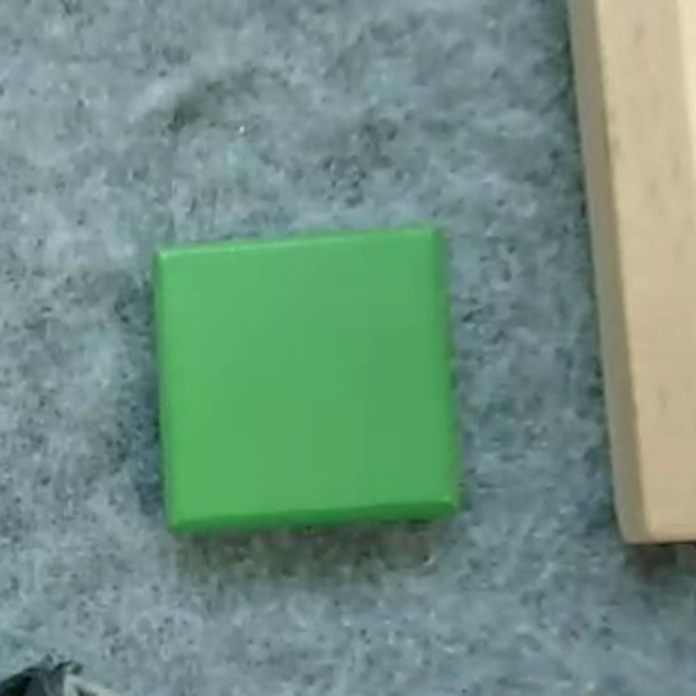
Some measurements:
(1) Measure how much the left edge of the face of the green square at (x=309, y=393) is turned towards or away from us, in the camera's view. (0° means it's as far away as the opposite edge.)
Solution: towards us by 5 degrees
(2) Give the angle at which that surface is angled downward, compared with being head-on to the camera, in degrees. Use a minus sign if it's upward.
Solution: -12
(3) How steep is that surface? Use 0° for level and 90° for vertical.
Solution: 0 degrees
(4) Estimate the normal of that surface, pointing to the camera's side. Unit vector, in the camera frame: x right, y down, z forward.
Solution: x=0.11, y=-0.24, z=-0.96
